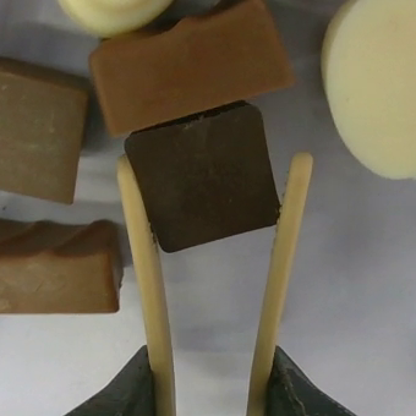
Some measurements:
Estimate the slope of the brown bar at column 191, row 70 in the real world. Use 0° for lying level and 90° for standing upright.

1 deg

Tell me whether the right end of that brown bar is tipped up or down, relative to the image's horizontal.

Up

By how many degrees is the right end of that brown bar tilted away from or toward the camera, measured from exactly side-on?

0 deg

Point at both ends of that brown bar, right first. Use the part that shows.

column 288, row 47 and column 96, row 93

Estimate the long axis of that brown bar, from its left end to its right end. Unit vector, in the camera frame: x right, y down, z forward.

[0.98, -0.22, -0.03]

